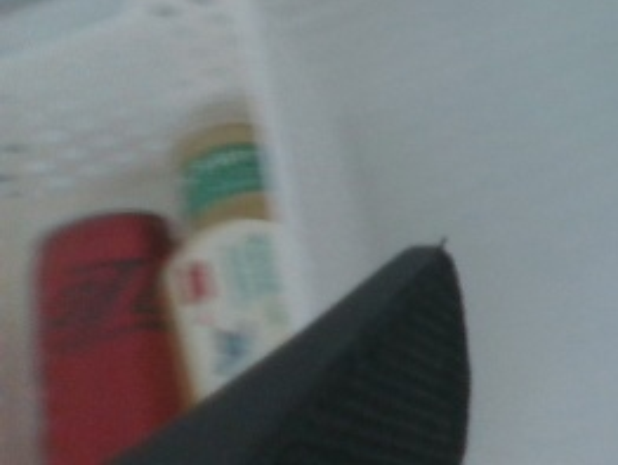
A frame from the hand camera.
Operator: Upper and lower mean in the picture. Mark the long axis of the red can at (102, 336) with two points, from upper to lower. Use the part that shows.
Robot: (94, 215) and (112, 461)
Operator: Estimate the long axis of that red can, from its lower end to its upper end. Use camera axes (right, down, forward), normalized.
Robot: x=-0.18, y=-0.74, z=0.65
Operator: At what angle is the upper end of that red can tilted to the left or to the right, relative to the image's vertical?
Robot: 4 degrees left
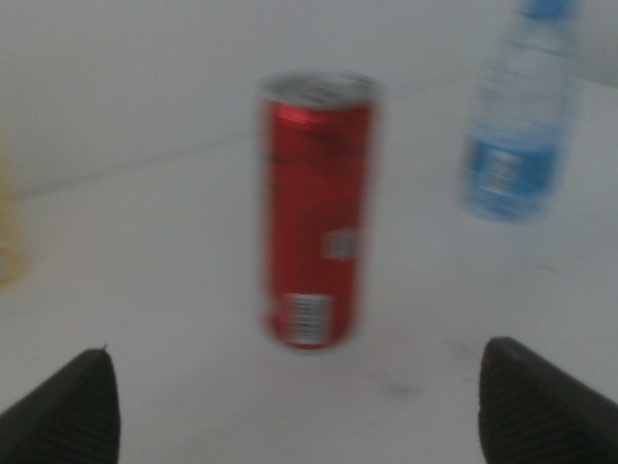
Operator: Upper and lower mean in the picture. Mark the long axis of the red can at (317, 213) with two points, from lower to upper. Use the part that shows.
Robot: (310, 349) and (323, 73)
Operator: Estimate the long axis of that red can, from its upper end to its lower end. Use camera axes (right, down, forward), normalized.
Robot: x=-0.03, y=0.84, z=0.54
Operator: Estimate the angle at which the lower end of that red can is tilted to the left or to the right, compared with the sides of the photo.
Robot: 3 degrees left
